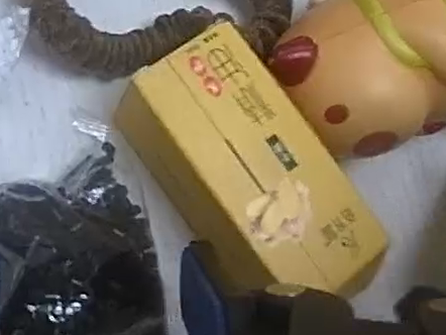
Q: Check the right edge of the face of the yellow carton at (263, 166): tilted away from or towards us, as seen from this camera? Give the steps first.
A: Normal (right, down, forward): (0.27, -0.22, -0.94)
Result: away
